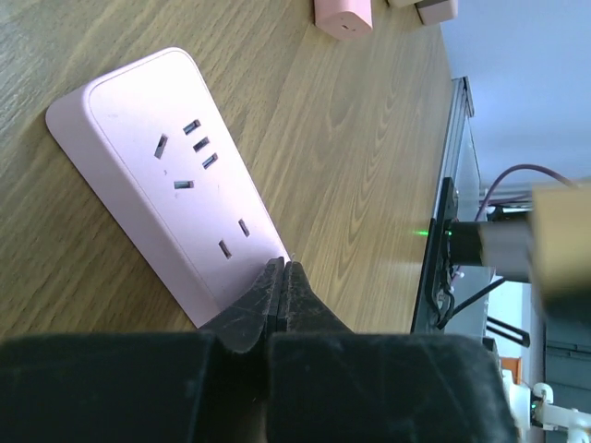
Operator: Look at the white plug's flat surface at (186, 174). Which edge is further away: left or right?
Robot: Right
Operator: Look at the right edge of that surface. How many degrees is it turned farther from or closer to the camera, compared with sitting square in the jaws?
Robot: Farther by 51°
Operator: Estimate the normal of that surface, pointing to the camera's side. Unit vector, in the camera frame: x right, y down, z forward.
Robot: x=0.77, y=0.05, z=-0.64
